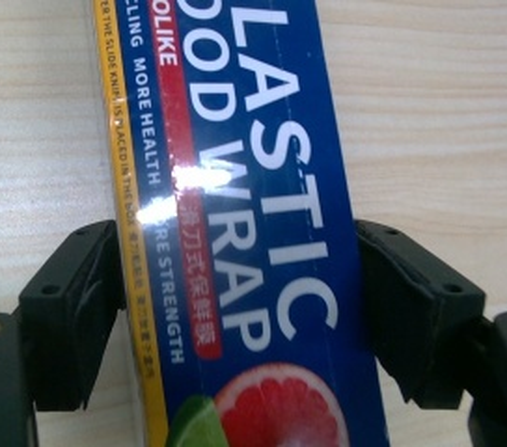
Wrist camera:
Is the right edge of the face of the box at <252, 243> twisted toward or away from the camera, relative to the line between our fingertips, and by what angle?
away from the camera by 14°

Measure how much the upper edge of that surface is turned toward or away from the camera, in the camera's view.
away from the camera by 7°

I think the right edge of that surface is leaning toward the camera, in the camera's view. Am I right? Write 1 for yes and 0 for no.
0

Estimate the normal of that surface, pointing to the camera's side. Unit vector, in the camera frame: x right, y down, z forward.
(0.37, -0.16, -0.91)

